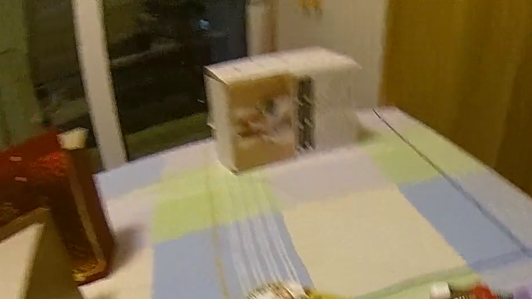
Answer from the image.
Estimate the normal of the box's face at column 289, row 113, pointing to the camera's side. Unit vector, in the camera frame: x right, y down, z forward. x=0.28, y=0.33, z=-0.90
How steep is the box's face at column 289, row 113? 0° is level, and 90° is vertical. 90 deg
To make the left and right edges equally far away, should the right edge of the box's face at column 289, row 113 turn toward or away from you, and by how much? turn it 19 deg toward me
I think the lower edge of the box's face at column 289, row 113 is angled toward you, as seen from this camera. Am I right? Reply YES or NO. NO
